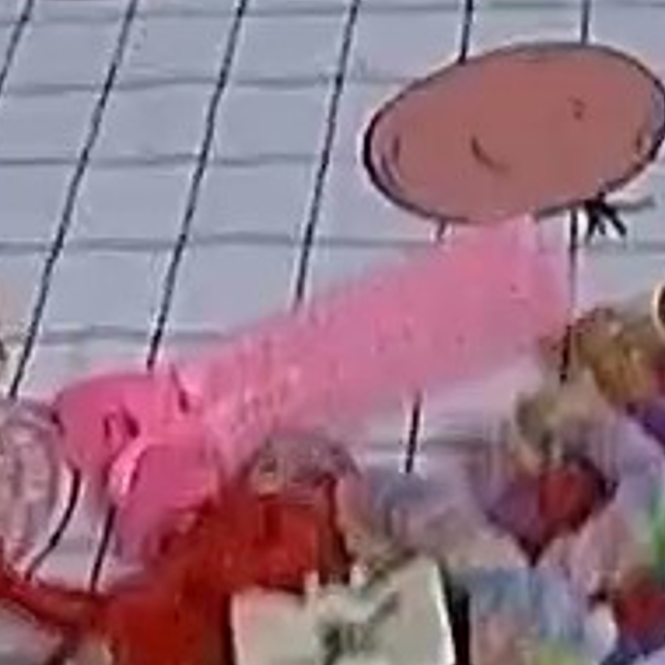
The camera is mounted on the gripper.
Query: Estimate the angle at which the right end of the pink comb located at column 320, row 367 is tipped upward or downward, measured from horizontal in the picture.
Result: upward by 24 degrees
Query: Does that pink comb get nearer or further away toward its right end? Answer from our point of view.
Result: further away
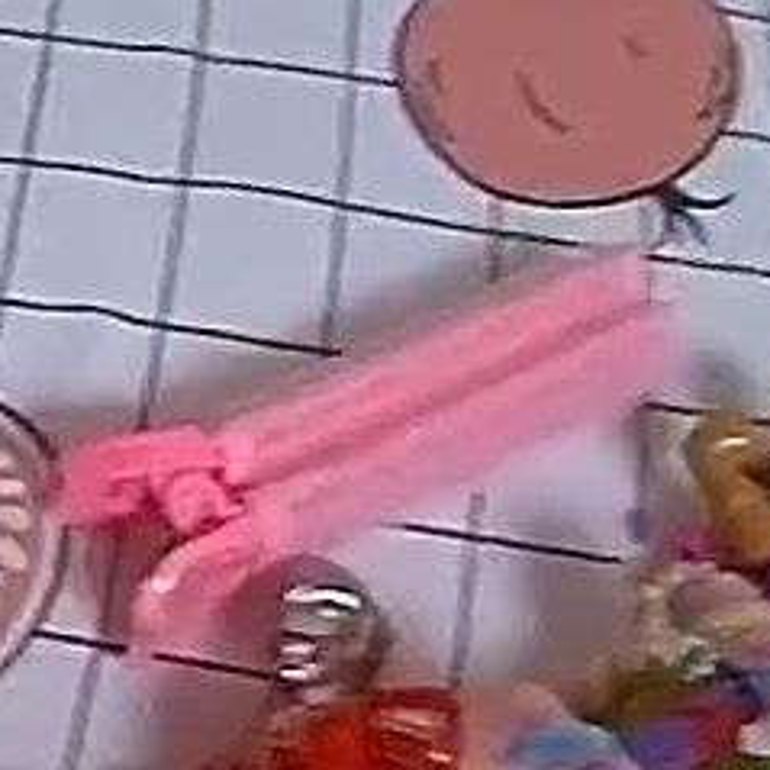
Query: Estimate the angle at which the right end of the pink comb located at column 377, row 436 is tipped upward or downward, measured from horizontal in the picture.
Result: upward by 25 degrees
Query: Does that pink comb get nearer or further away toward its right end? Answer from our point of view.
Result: further away
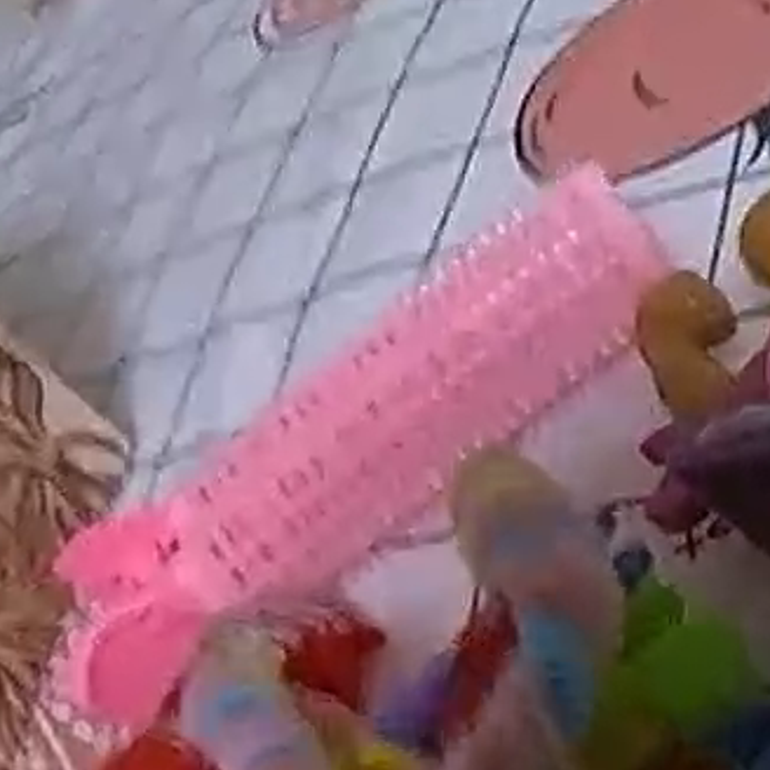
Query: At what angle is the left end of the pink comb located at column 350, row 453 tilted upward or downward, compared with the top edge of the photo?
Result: downward by 36 degrees
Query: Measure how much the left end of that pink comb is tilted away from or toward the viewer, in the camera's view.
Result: away from the viewer by 12 degrees
